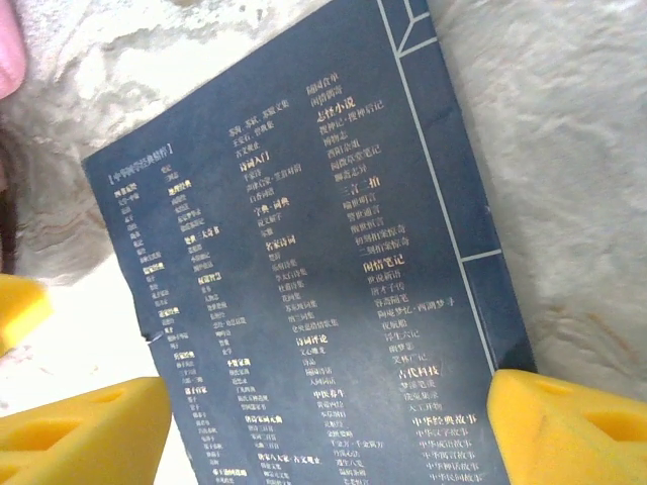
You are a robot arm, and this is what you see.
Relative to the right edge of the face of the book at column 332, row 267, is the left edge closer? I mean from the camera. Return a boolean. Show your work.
Normal (right, down, forward): x=-0.45, y=0.16, z=-0.88
Result: false
